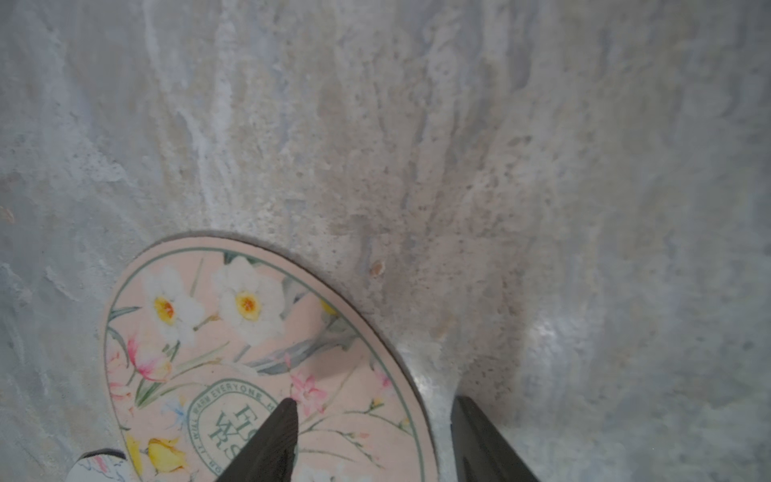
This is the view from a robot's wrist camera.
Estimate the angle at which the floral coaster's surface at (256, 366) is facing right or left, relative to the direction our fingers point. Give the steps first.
Normal (right, down, forward): x=-0.23, y=0.19, z=-0.95
Fingers: x=-0.03, y=-0.41, z=0.91
Result: Left by 15 deg

